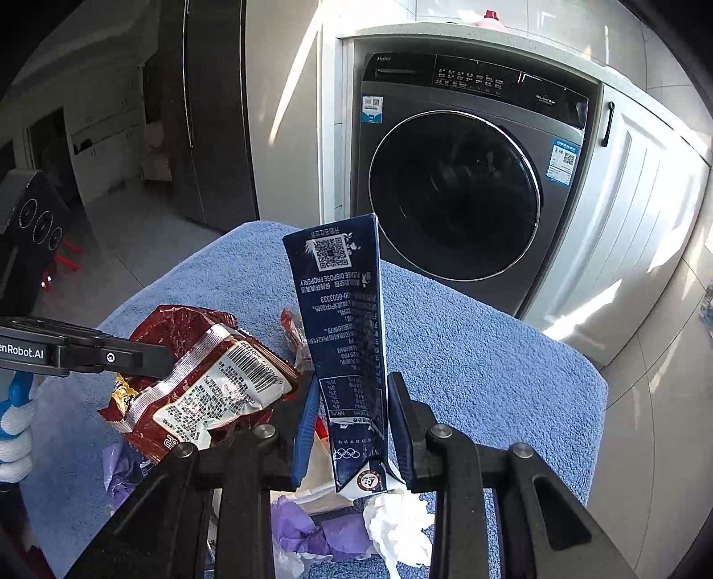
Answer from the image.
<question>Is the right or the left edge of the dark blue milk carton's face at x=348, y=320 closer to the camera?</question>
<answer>Right.</answer>
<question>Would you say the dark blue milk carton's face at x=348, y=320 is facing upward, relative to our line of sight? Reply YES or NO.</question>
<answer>NO</answer>
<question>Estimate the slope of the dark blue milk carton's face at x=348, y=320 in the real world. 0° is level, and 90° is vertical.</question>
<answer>61 degrees.</answer>
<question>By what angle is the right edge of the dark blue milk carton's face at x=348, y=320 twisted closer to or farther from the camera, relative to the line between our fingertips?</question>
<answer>12 degrees closer.</answer>
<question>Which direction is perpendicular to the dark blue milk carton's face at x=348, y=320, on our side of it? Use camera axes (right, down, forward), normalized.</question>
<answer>x=-0.19, y=0.17, z=-0.97</answer>
